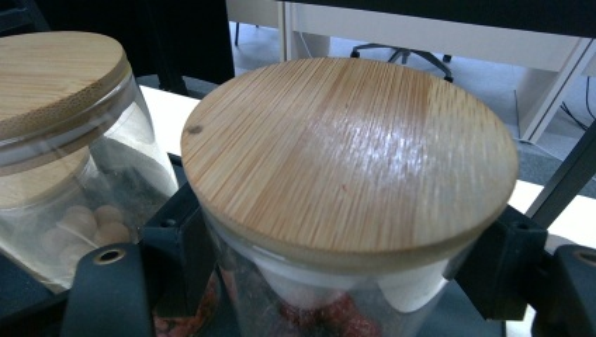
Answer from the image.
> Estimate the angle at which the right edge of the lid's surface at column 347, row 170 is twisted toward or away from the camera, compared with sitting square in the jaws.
1° toward
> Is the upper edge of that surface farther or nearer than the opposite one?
Farther
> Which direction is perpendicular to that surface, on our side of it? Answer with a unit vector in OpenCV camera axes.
x=-0.01, y=-0.72, z=-0.69
